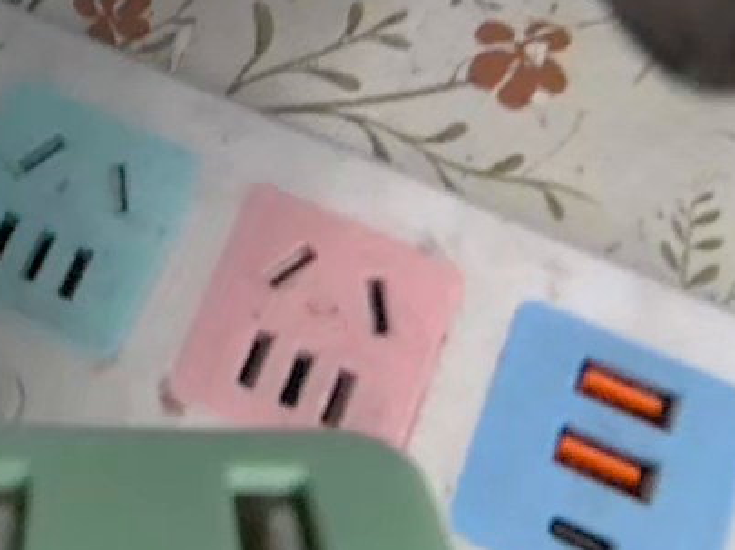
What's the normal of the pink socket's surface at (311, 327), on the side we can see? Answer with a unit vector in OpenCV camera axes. x=0.12, y=-0.32, z=-0.94
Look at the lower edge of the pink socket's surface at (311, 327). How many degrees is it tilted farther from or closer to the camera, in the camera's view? 17° closer.
